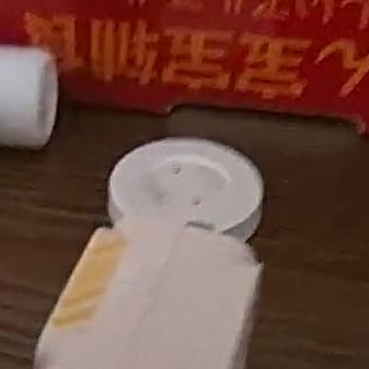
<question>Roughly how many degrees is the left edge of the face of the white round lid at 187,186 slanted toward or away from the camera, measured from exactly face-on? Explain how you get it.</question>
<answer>Normal (right, down, forward): [0.03, -0.75, -0.66]
Result: 3° toward the camera</answer>
